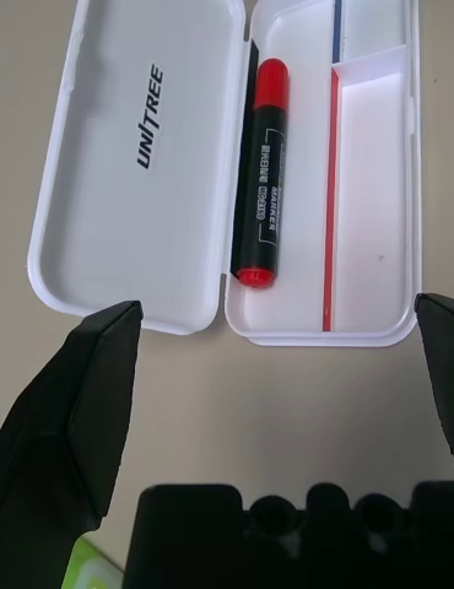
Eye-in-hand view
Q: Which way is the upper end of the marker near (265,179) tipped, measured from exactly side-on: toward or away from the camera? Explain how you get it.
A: Ends: upper (277,59); lower (255,287)
Axis, lower to upper (right, down, forward): x=0.11, y=-0.96, z=0.26
Result: Away from the camera.
